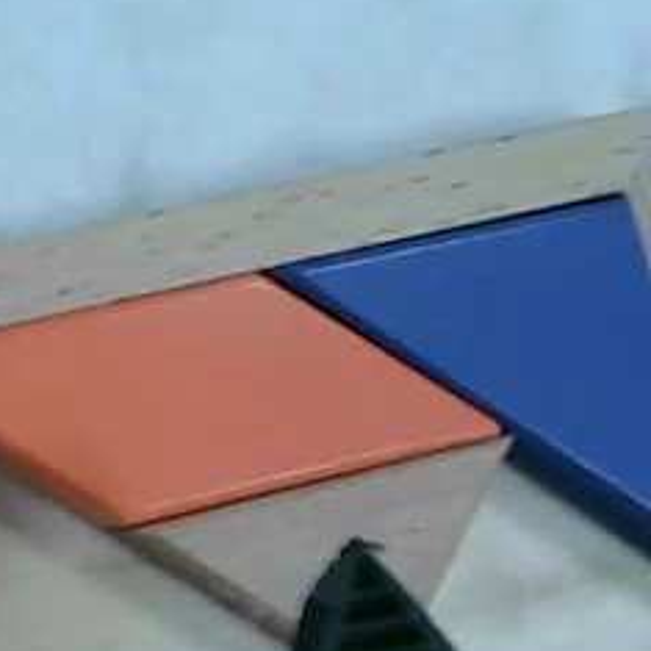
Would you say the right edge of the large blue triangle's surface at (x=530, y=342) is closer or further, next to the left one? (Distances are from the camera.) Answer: further
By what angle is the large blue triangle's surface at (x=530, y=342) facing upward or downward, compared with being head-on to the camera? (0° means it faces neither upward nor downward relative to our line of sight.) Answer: 10° up
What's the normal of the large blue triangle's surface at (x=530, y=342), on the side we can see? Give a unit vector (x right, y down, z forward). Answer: (0.49, -0.15, -0.86)
